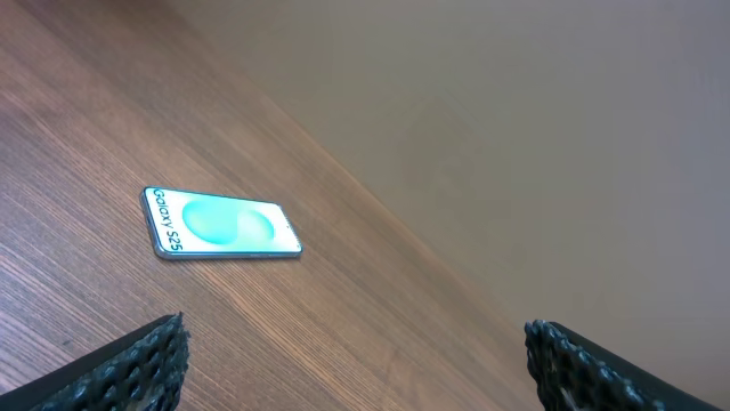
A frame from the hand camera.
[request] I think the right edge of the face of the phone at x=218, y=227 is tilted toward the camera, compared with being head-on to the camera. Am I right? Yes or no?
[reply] No.
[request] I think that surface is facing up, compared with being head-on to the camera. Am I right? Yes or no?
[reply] Yes.
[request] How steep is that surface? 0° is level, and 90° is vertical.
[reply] 1 degree.
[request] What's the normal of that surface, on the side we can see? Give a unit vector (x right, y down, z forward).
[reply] [0.65, -0.66, -0.38]
